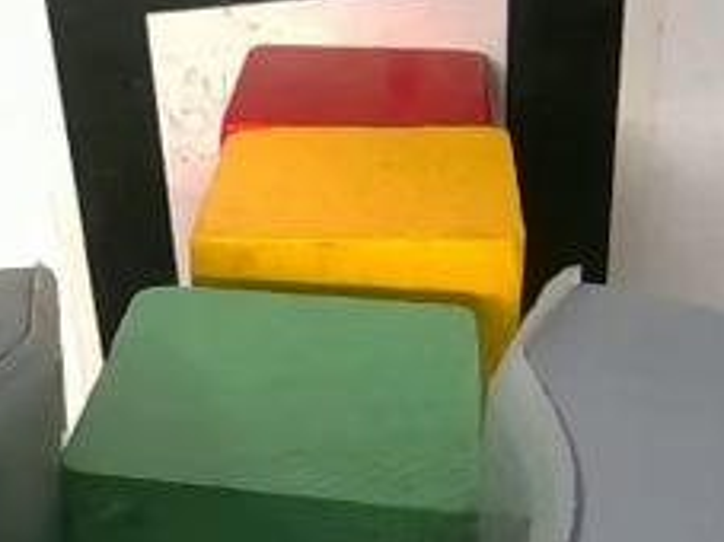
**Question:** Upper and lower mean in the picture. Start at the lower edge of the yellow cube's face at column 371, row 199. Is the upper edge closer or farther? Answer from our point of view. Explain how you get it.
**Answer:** Normal (right, down, forward): (0.01, -0.88, -0.47)
Result: farther

